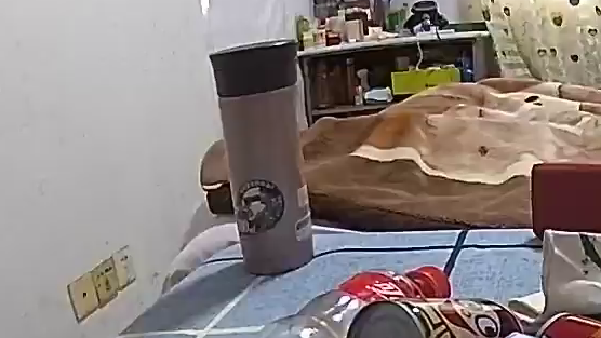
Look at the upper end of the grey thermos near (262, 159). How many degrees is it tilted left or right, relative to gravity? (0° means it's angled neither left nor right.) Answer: 3° right
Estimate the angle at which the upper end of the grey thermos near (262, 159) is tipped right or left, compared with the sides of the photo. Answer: 6° left
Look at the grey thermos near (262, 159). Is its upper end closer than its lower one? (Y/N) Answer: Y
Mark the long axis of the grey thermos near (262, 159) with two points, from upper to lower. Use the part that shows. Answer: (253, 43) and (276, 275)
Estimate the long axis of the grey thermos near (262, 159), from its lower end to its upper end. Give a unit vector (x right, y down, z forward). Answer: x=-0.11, y=-0.98, z=-0.18
